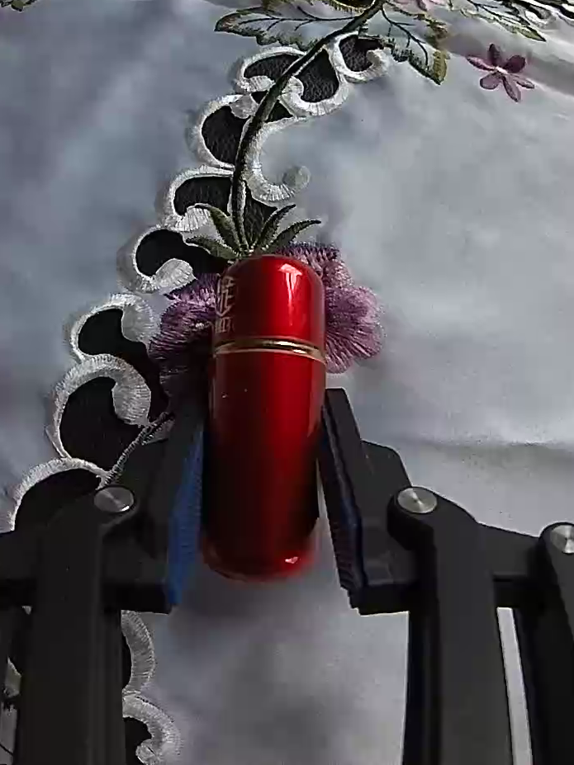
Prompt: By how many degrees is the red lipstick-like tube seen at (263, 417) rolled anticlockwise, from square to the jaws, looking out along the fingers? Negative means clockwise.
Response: -4

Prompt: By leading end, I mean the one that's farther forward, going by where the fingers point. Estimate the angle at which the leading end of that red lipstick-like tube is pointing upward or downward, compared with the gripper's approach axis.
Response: up by 58°

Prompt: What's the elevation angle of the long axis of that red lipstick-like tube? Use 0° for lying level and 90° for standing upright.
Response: 10°

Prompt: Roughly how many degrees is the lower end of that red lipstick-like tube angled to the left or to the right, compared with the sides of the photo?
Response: left by 3°

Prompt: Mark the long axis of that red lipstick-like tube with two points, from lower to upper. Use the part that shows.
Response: (254, 579) and (272, 255)

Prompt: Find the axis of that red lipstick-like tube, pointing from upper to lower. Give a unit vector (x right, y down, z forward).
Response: x=-0.05, y=1.00, z=-0.08

